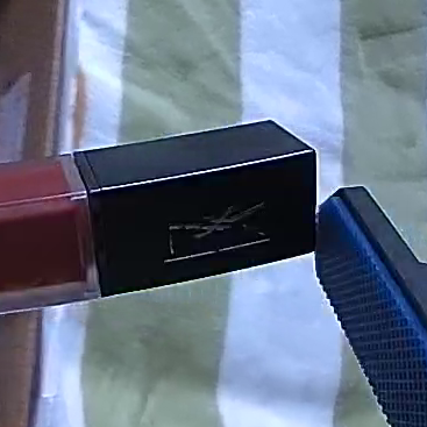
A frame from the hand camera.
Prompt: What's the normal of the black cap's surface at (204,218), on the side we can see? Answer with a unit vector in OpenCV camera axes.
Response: [0.33, 0.37, -0.87]

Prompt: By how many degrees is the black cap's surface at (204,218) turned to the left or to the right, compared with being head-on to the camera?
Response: to the right by 20°

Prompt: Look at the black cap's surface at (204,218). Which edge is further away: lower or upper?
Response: the lower edge

